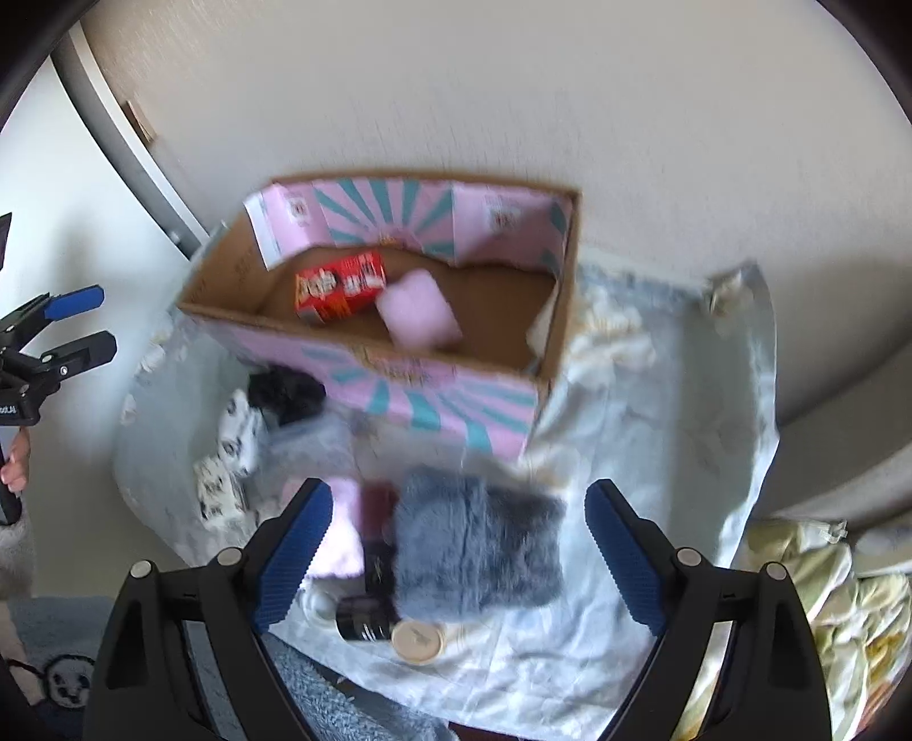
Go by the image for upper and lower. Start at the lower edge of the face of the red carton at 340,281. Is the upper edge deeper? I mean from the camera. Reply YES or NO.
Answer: YES
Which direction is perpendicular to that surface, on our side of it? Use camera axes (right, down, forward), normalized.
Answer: [-0.03, -0.34, -0.94]
